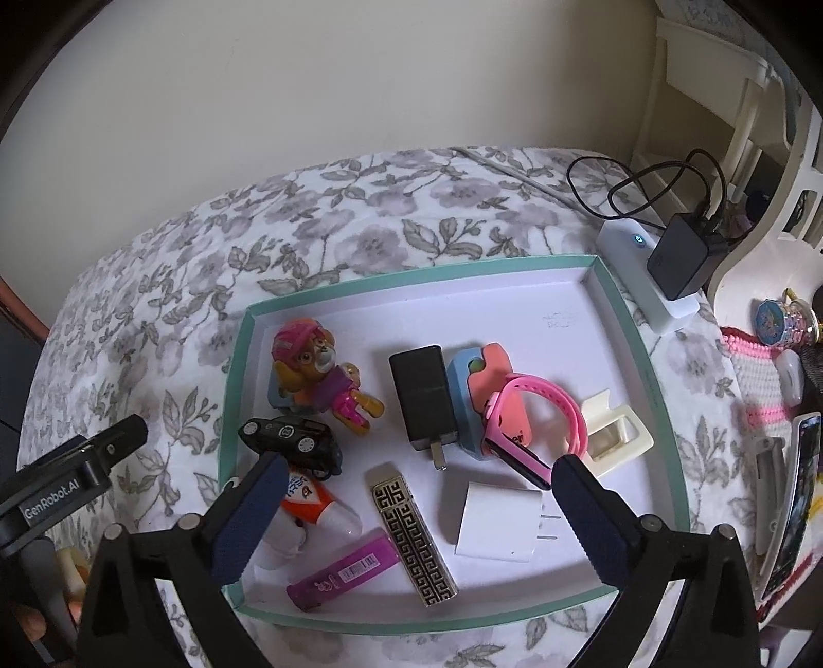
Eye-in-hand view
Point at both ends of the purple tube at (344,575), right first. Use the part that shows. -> (394,545) and (293,602)
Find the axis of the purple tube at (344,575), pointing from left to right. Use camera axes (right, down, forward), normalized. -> [0.80, -0.56, 0.21]
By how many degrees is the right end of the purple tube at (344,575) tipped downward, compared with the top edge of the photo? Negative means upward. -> -29
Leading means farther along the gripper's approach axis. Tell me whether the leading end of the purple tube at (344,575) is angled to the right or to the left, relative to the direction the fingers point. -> To the right.
